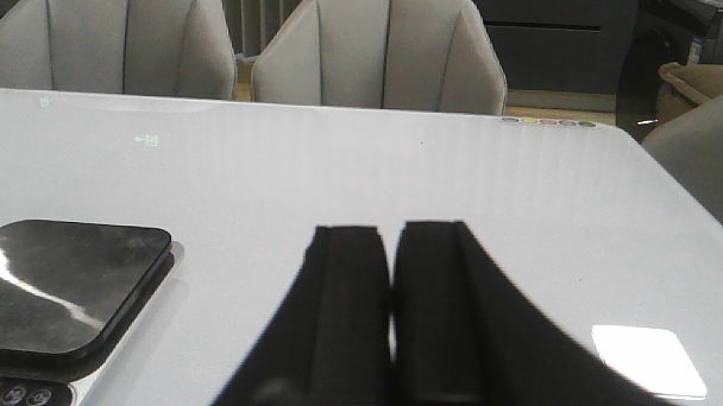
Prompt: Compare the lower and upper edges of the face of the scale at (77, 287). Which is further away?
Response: upper

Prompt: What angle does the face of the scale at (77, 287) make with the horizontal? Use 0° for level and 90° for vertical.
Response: 1°

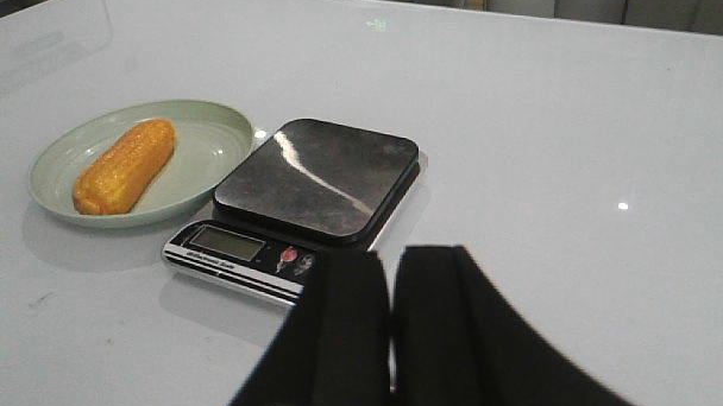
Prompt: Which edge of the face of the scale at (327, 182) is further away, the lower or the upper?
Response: upper

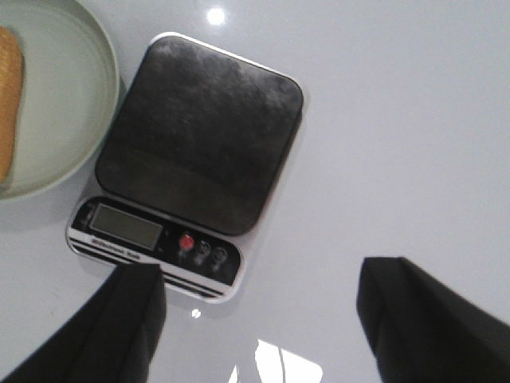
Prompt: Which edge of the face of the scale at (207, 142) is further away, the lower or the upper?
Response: upper

